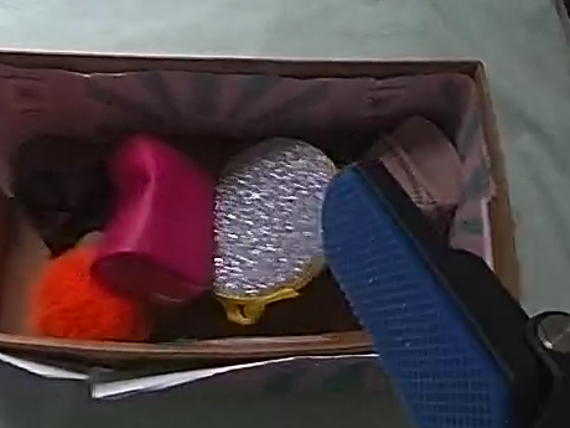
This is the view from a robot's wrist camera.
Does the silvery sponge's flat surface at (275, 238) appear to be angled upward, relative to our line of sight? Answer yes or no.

yes

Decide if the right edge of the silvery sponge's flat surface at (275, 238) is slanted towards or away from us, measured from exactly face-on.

towards us

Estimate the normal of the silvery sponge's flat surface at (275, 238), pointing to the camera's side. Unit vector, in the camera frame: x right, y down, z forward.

x=-0.35, y=-0.38, z=-0.86

